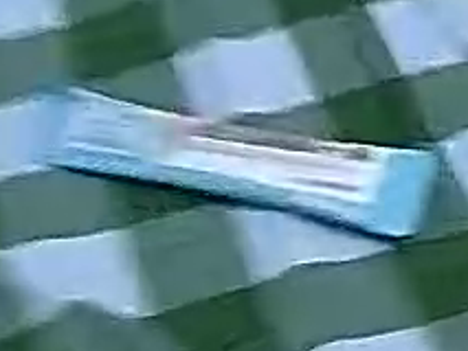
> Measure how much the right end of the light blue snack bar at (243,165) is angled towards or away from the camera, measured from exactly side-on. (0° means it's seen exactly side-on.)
towards by 25 degrees
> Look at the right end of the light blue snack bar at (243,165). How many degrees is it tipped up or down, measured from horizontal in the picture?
down by 13 degrees
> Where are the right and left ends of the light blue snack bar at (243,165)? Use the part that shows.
(432,206) and (55,120)
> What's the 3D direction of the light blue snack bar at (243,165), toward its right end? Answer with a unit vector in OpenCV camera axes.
x=0.89, y=0.20, z=-0.42
